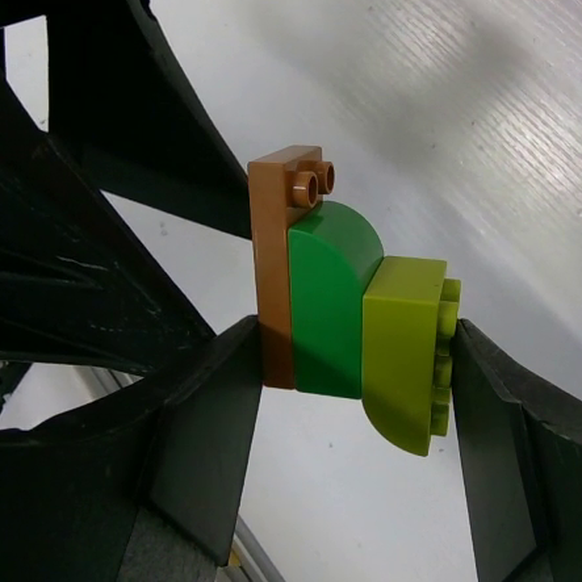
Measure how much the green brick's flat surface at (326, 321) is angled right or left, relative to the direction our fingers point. Left by 13°
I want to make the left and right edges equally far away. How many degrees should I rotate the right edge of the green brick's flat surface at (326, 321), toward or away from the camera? Turn it away from the camera by 19°
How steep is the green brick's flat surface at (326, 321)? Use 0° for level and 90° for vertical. 18°
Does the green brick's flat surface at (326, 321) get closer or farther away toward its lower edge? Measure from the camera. Farther away
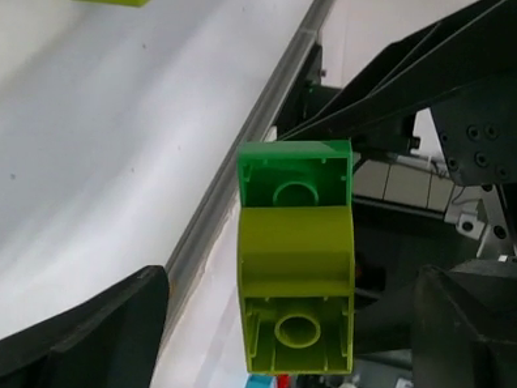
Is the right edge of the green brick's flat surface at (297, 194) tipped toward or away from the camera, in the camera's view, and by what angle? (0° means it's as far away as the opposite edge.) Toward the camera by 2°
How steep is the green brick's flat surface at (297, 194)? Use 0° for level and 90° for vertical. 77°
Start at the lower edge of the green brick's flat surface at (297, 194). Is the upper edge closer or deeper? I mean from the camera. Closer
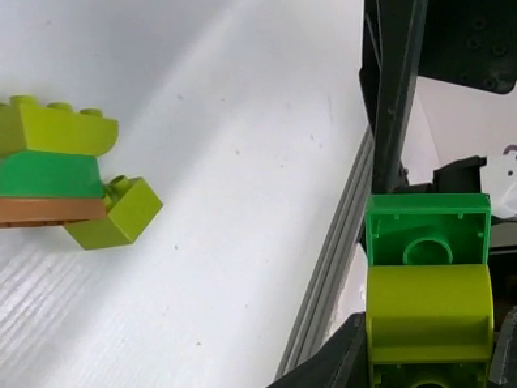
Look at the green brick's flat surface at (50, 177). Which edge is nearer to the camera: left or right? The left edge
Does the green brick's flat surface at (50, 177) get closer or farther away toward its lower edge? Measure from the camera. Closer
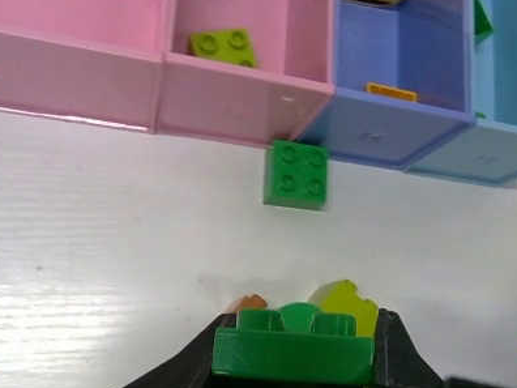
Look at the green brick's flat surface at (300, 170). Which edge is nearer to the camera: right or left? The left edge
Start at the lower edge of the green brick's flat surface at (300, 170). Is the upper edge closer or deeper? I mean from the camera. Deeper
